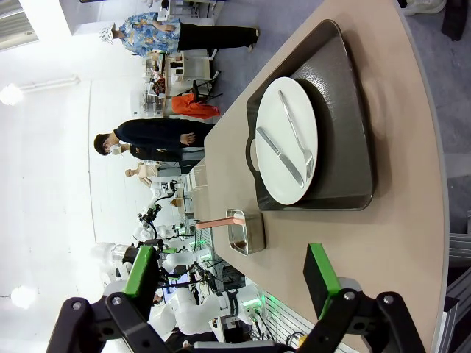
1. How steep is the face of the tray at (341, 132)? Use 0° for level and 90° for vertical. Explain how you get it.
Normal (right, down, forward): [-0.92, 0.07, -0.38]
Up: [-0.94, 0.08, -0.32]
Result: 4°
